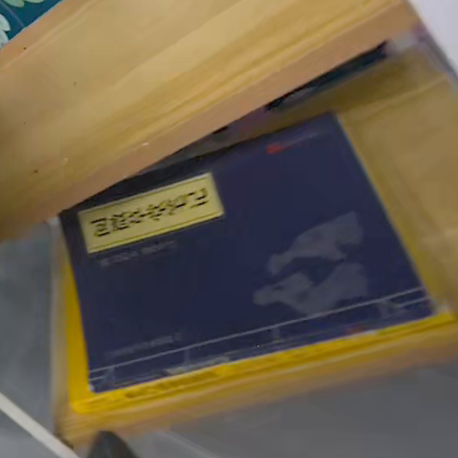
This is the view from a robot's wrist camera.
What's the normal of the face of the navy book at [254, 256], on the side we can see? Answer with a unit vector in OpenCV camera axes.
[-0.41, -0.46, -0.79]
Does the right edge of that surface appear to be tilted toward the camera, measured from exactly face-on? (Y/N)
Y
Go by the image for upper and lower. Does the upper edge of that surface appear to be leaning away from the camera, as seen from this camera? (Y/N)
Y
